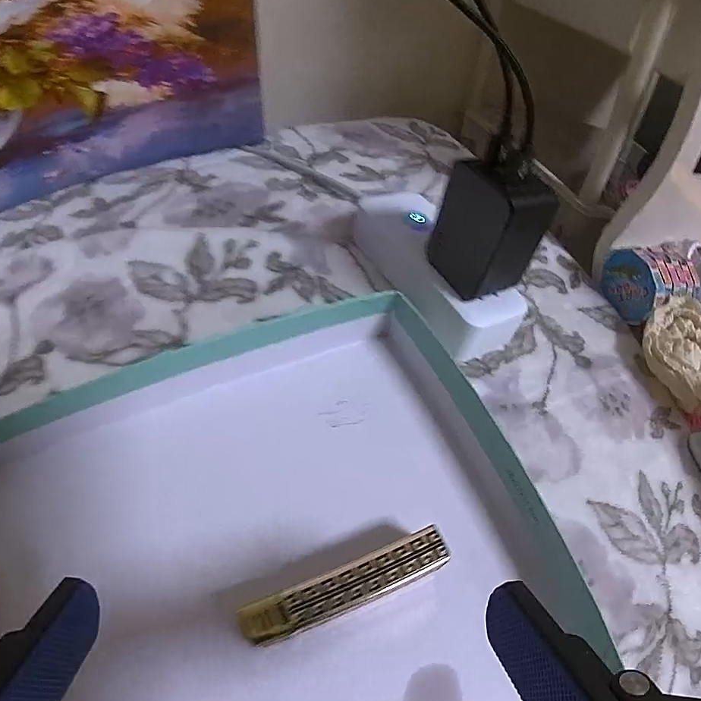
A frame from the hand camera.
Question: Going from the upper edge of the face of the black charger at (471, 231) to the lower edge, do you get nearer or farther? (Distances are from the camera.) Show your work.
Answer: Normal (right, down, forward): [-0.84, 0.34, -0.43]
Result: farther

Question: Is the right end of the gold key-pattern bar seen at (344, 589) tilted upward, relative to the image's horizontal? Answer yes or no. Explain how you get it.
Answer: Ends: right (444, 542); left (241, 631)
Result: yes

